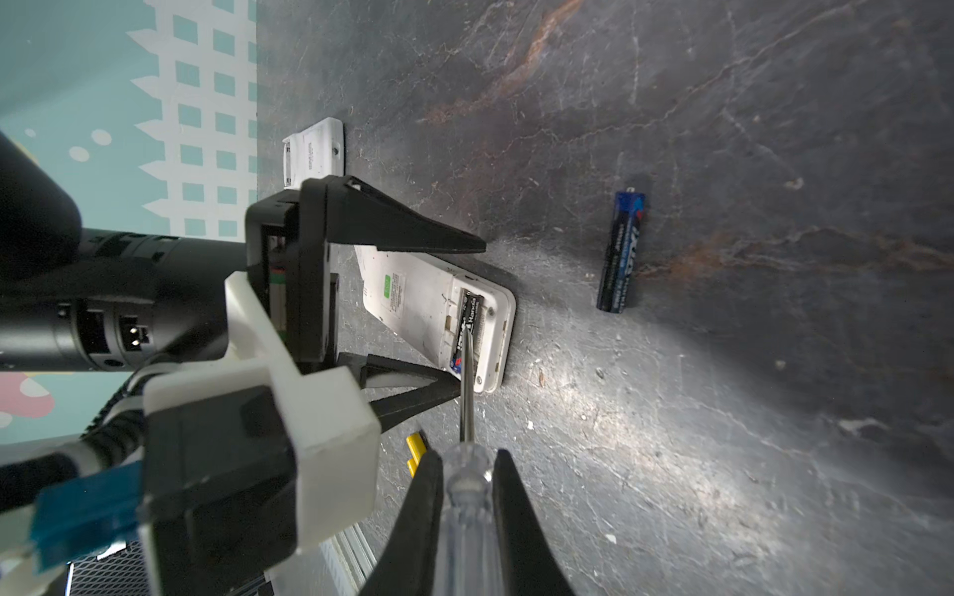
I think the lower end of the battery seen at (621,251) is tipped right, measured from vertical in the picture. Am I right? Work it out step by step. Ends: lower (608,312); upper (634,188)
Result: no
